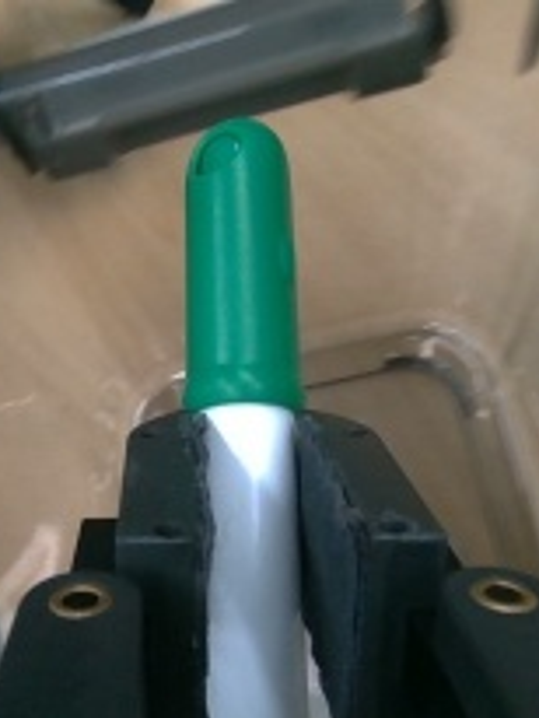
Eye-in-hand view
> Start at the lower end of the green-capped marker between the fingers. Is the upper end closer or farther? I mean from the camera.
Farther
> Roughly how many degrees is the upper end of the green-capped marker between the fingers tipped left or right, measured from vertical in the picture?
Right by 1 degree
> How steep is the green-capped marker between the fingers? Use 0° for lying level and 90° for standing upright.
4 degrees
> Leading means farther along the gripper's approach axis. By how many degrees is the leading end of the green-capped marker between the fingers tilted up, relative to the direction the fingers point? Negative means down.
59
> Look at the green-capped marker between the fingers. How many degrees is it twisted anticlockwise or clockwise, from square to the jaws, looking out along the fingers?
Clockwise by 2 degrees
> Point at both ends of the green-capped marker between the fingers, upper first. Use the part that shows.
column 244, row 120 and column 240, row 408
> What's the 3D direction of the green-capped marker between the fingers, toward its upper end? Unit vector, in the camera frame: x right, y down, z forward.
[0.00, -0.95, 0.31]
